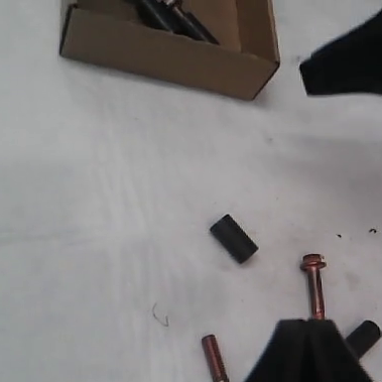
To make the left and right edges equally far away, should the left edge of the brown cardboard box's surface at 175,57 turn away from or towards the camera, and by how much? Turn it 2° away from the camera.
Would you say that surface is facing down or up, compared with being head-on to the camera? Down.
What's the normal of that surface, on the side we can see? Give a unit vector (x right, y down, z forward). x=0.06, y=0.90, z=-0.43
